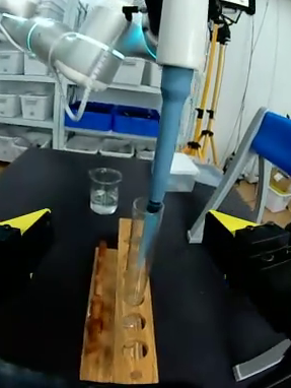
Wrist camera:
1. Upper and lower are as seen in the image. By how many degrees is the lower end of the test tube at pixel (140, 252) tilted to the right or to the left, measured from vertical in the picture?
left by 10 degrees
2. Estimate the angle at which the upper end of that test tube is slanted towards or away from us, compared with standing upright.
0 degrees
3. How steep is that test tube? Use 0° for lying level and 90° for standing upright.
88 degrees
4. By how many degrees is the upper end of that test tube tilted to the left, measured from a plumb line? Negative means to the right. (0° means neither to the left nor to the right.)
2
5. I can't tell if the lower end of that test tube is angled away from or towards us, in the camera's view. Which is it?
away
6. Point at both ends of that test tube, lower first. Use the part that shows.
(131, 305) and (149, 198)
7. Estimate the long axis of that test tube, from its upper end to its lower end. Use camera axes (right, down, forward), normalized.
[-0.11, 0.86, 0.51]
